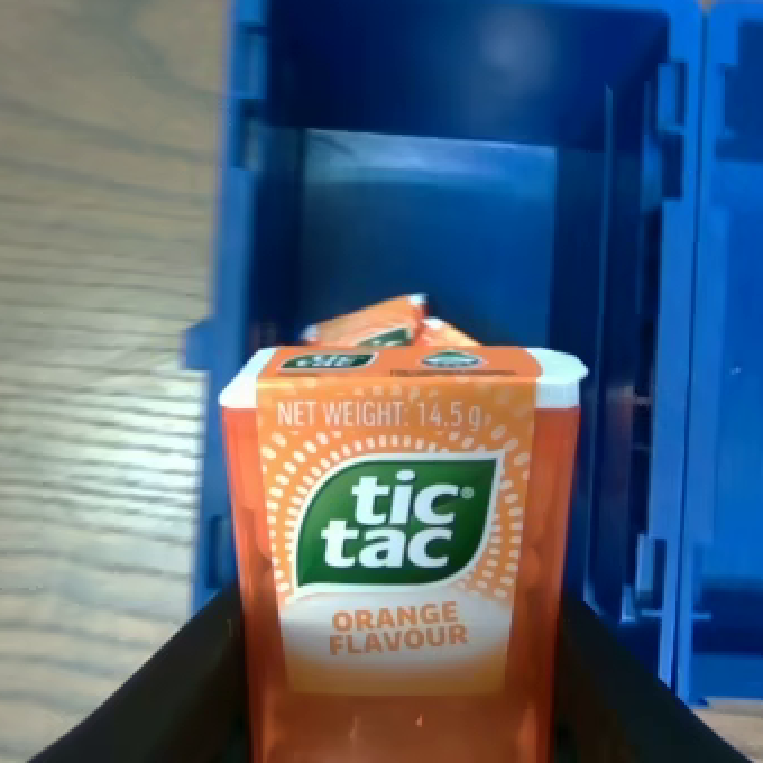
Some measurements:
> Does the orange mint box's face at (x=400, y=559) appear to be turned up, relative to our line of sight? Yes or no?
no
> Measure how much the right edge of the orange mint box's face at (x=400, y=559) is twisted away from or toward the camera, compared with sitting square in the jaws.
2° away from the camera
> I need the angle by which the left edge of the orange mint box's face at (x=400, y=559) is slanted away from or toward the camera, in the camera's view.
1° away from the camera
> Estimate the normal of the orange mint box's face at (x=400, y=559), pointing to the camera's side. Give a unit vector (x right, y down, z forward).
[-0.04, 0.19, -0.98]
